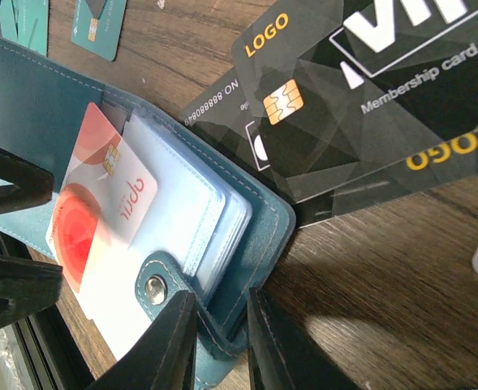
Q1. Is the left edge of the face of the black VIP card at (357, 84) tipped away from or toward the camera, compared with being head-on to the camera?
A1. away

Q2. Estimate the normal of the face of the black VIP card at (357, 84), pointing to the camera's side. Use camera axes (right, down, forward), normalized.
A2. [-0.65, 0.04, -0.76]

